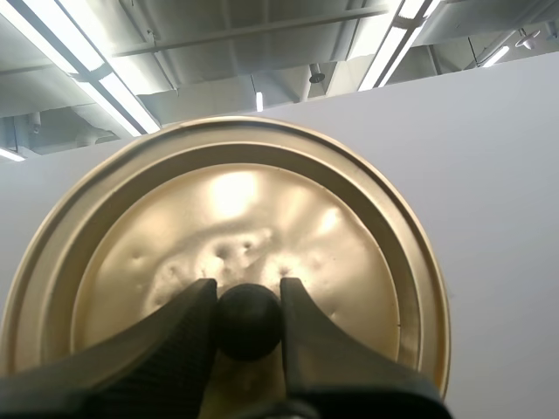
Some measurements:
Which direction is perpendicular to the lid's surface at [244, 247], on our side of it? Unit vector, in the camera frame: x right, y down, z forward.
x=0.07, y=-0.23, z=-0.97

